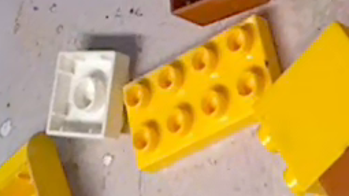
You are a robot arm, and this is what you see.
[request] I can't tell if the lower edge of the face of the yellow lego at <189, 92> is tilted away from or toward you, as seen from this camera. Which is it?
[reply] toward
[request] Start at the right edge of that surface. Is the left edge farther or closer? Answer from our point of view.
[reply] farther
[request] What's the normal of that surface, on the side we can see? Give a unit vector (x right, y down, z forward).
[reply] [-0.61, -0.16, -0.77]
